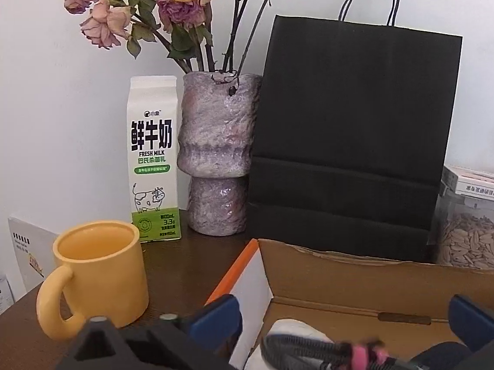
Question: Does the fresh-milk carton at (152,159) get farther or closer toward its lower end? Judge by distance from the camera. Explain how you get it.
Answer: Ends: lower (157,242); upper (155,75)
Axis, upper to lower (right, down, forward): [-0.02, 0.97, 0.23]
Result: farther

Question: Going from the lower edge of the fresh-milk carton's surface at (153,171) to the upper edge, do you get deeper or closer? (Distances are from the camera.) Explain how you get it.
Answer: Normal (right, down, forward): [0.29, 0.24, -0.93]
Result: closer

